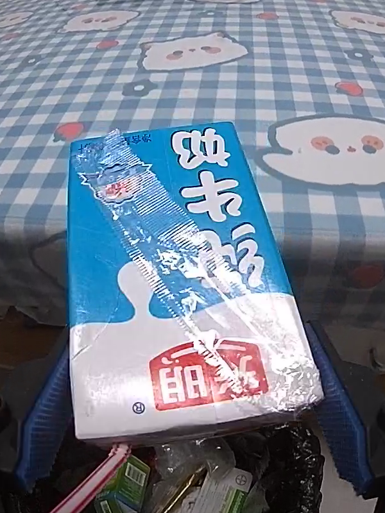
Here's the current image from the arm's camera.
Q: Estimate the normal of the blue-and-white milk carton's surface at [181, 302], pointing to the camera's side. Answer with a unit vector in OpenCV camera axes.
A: [-0.02, -0.52, -0.85]
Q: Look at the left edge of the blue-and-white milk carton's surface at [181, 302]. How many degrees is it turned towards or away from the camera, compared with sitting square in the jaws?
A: away by 1°
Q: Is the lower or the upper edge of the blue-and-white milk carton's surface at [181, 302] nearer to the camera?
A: lower
